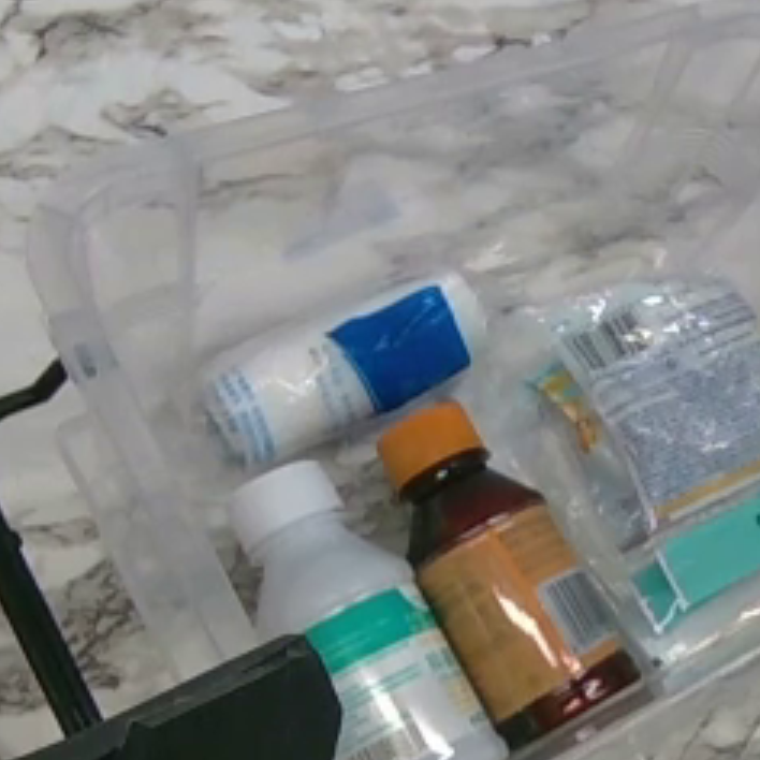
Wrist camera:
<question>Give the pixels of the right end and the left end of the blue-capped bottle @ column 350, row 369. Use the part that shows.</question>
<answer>column 483, row 311 and column 211, row 430</answer>
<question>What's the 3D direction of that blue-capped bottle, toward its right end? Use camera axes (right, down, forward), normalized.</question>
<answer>x=0.88, y=-0.41, z=0.24</answer>
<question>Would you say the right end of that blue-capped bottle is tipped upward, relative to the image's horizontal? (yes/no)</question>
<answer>Yes</answer>
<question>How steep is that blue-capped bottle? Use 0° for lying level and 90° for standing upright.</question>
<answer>2°</answer>
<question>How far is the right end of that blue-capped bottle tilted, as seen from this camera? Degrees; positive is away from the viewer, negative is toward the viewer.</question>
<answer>13</answer>
